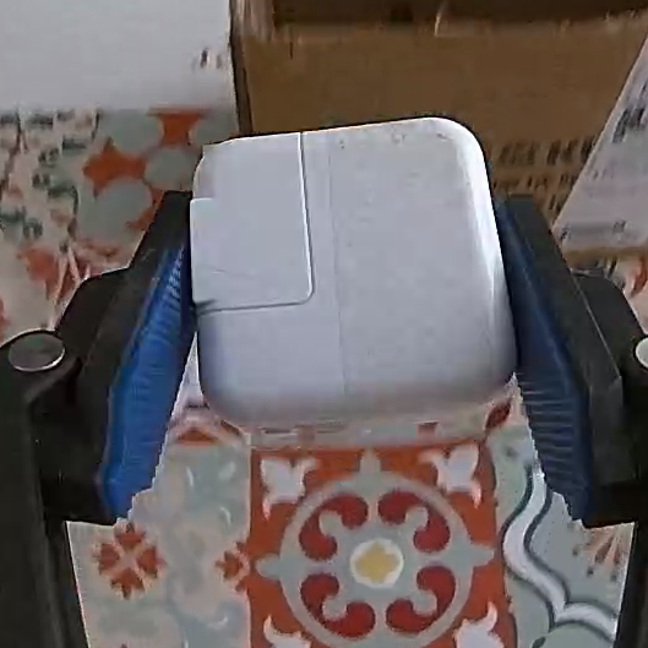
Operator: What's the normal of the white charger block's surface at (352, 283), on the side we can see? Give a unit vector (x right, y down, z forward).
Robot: (-0.09, -0.16, -0.98)
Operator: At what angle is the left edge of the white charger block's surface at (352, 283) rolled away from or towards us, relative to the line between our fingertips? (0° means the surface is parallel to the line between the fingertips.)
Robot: away from us by 4 degrees
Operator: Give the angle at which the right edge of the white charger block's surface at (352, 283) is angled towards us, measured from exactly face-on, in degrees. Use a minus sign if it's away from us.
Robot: 3
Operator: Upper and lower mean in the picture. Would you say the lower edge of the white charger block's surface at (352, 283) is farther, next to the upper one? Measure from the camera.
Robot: no
